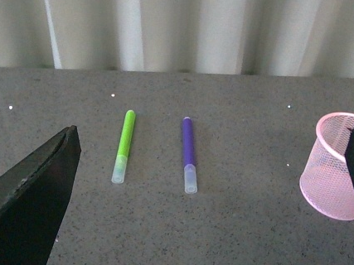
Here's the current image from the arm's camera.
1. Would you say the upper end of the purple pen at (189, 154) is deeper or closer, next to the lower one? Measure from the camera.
deeper
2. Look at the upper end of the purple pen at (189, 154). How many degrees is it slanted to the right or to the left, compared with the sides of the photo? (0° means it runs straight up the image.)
to the left by 4 degrees
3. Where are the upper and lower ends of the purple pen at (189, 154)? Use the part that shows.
(186, 117) and (191, 193)
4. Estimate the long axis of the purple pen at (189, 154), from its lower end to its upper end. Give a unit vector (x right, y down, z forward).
x=-0.02, y=-0.67, z=0.74
